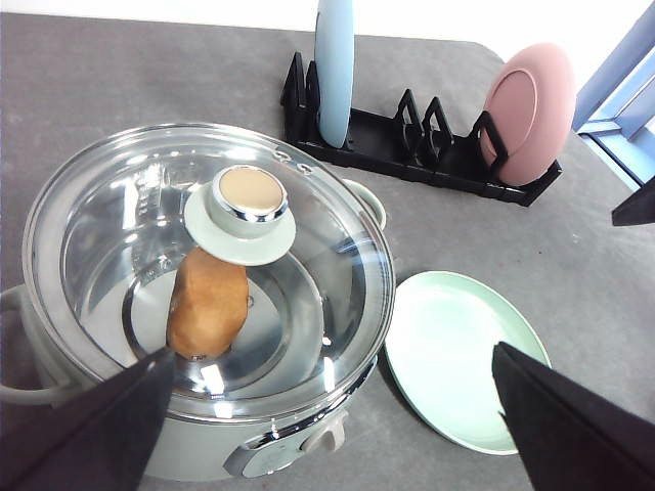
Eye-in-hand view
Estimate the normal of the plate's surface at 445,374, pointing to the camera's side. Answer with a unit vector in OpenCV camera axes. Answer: [0.33, -0.61, -0.72]
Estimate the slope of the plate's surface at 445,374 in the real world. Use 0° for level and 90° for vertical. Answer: 1 degree
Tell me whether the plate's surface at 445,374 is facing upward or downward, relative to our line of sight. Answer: up
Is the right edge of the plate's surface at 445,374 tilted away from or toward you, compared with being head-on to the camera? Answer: away
